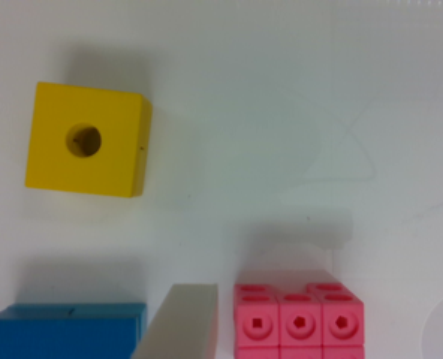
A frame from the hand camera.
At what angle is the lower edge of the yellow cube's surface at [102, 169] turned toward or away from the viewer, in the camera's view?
Toward the viewer by 3 degrees.
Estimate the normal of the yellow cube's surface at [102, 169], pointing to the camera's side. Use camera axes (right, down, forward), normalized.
(0.00, -0.02, -1.00)
